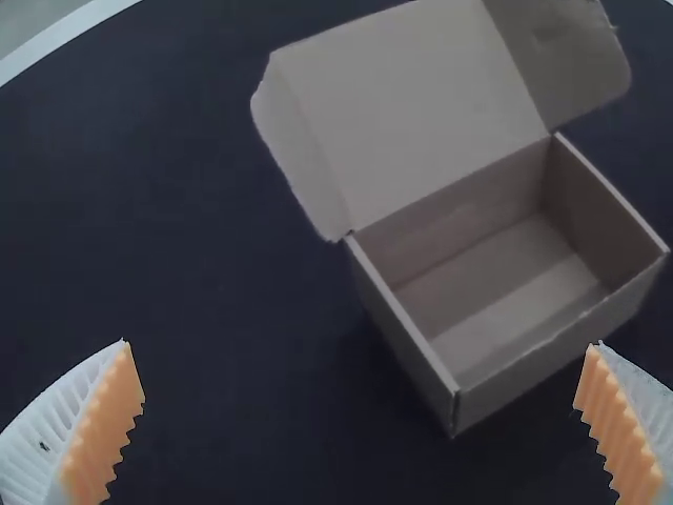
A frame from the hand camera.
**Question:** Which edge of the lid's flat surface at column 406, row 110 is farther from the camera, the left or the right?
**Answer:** Right

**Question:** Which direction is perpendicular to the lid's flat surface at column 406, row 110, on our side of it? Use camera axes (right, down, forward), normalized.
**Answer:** x=0.19, y=0.07, z=-0.98

